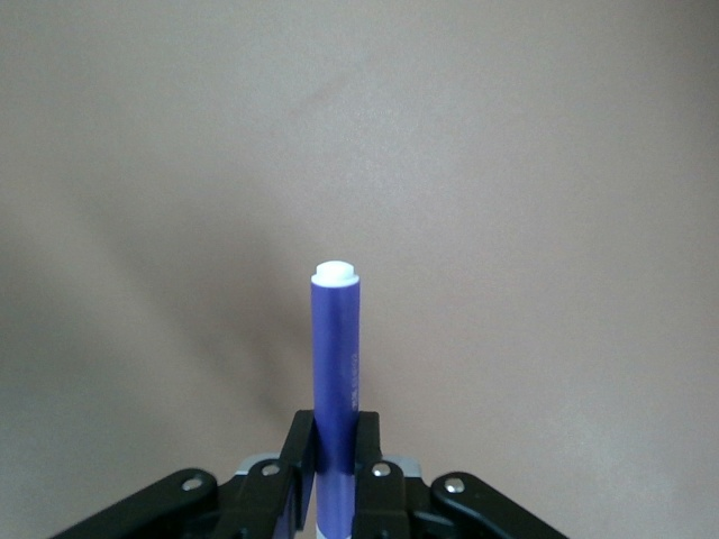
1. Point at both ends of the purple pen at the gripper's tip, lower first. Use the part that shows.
(339, 538) and (334, 261)
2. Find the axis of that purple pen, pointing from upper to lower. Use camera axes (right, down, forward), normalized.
x=0.00, y=0.97, z=0.26
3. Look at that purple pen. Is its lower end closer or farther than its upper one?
farther
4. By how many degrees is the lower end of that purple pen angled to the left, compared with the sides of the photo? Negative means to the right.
-1
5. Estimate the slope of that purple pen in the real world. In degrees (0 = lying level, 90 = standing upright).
6°
